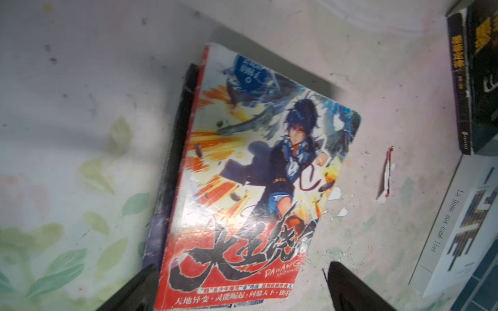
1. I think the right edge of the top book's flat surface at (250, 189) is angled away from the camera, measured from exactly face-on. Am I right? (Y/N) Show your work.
Normal (right, down, forward): x=0.33, y=0.23, z=-0.91
Result: Y
